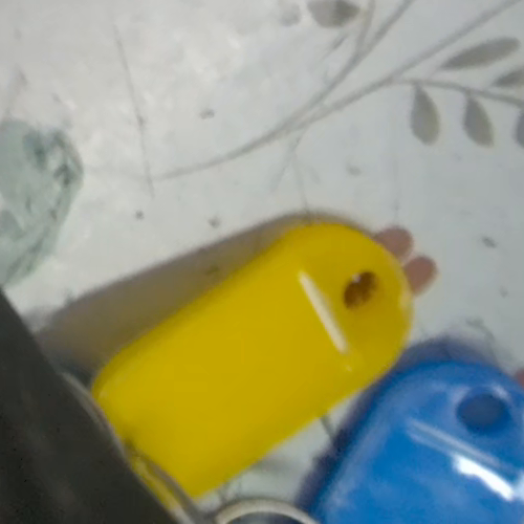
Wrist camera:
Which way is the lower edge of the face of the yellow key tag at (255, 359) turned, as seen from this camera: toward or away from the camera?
away from the camera

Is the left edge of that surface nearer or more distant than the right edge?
nearer

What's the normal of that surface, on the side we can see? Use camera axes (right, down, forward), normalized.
(0.50, 0.45, -0.73)

